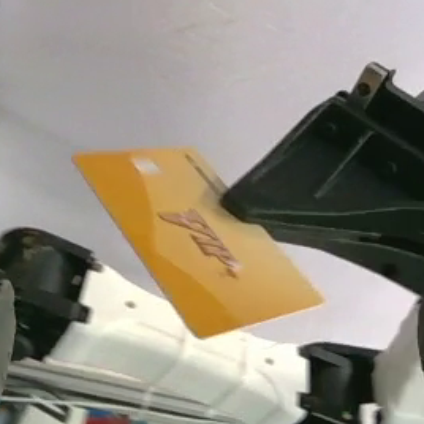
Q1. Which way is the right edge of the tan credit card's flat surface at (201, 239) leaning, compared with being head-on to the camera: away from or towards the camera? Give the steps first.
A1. Normal (right, down, forward): x=0.36, y=-0.73, z=-0.58
Result: Away from the camera

